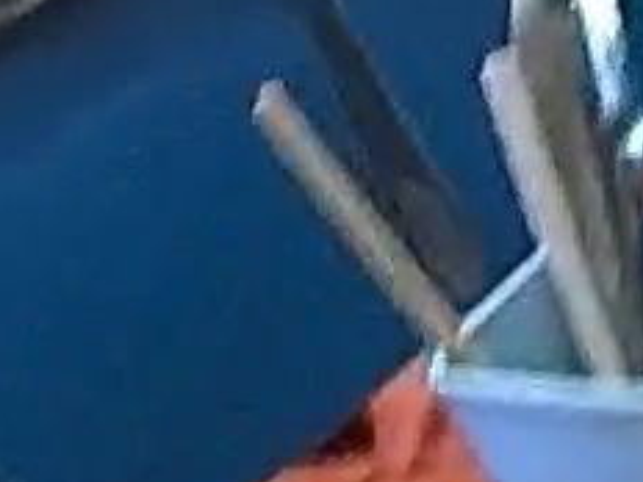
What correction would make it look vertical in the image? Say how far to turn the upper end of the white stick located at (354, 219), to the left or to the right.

Turn it 38° to the right

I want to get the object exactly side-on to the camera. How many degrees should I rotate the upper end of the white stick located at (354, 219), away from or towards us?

0°

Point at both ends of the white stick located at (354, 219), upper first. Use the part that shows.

(255, 92) and (456, 345)

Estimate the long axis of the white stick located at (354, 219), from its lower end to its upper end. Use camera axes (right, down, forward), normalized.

[-0.65, -0.76, 0.00]

